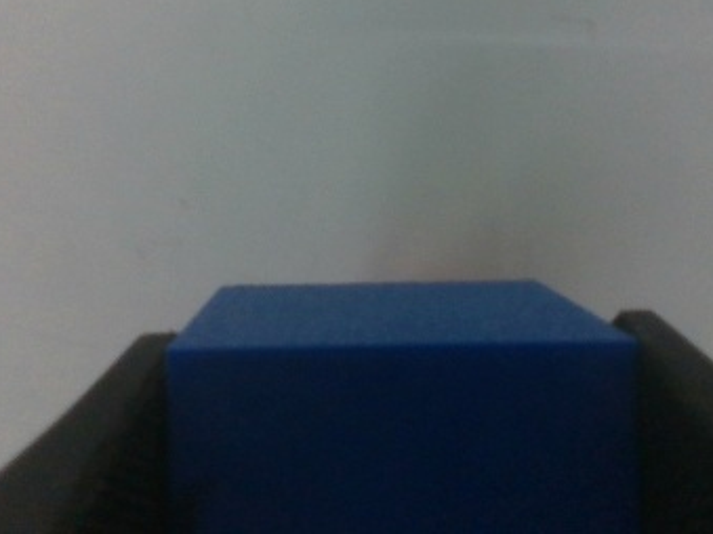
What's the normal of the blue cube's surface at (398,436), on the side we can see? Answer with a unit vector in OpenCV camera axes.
(0.06, 0.03, -1.00)
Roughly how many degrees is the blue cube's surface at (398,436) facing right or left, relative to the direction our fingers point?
6° right.
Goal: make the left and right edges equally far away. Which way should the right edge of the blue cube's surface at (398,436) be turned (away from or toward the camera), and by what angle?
Turn it 6° toward the camera.
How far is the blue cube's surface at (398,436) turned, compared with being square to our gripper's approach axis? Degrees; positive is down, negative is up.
-26
